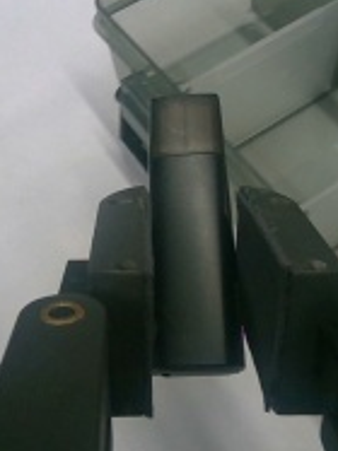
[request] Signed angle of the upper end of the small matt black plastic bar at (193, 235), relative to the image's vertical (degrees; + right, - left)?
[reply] -3
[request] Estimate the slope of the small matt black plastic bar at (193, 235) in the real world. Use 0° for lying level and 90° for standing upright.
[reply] 4 deg
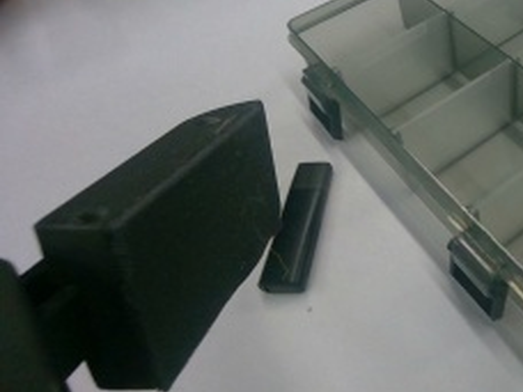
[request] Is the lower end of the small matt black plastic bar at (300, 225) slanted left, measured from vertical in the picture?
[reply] yep
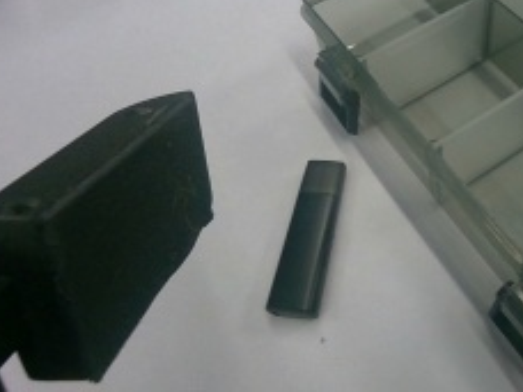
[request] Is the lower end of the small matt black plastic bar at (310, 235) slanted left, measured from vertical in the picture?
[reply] yep
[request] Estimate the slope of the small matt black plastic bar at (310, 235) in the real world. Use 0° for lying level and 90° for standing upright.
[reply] 1 deg
